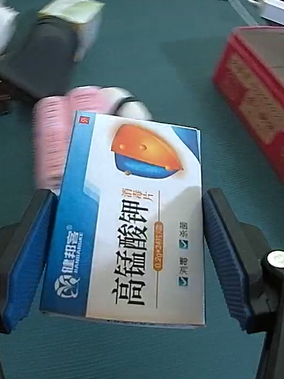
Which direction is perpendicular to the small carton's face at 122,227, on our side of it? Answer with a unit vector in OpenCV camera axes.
[0.17, -0.46, -0.87]

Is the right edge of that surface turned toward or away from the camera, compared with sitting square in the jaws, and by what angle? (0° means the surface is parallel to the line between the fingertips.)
7° away

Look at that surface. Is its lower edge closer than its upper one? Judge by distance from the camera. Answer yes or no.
yes

